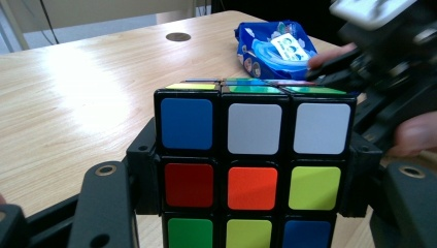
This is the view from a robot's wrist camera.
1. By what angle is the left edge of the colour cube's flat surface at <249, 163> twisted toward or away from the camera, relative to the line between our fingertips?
away from the camera by 2 degrees
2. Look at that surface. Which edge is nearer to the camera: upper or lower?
the upper edge
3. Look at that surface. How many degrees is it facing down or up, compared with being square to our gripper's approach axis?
up by 5 degrees
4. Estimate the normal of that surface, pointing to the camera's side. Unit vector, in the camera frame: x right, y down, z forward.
[-0.04, 0.21, -0.98]
